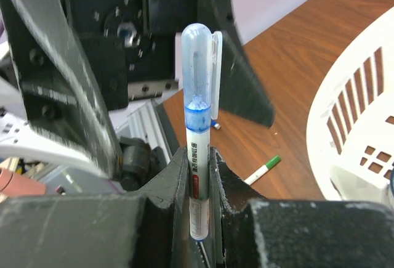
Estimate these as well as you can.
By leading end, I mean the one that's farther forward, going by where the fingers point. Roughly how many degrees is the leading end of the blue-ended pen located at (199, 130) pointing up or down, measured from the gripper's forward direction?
up by 71 degrees
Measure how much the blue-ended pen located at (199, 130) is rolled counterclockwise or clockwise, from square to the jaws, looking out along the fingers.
0 degrees
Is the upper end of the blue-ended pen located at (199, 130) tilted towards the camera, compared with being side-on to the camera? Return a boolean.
true
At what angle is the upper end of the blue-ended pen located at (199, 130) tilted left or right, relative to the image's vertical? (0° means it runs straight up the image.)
0 degrees
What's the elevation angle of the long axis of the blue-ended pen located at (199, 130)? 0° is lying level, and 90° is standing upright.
56 degrees
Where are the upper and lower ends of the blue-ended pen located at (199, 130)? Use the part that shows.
(198, 23) and (199, 239)
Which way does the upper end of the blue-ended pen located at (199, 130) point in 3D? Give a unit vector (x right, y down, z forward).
(-0.01, -0.83, -0.56)
